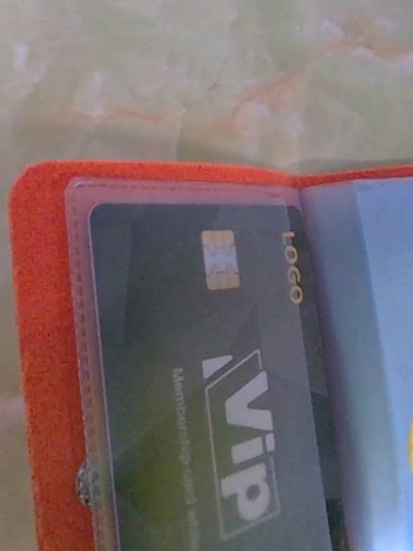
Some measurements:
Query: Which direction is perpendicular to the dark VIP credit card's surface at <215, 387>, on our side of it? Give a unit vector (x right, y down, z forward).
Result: (0.65, -0.07, -0.76)
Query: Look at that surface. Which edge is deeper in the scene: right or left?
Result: Right.
